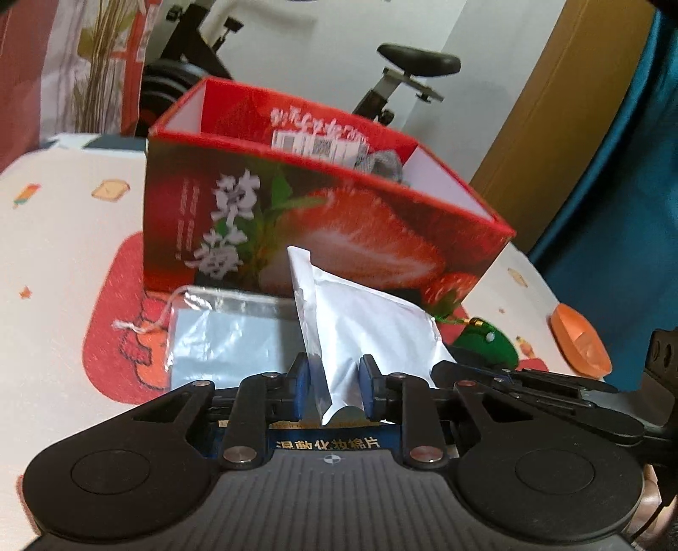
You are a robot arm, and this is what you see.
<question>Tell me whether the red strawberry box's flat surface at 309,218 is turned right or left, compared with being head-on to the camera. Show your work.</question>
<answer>Normal (right, down, forward): [0.22, 0.68, -0.70]
Result: right</answer>
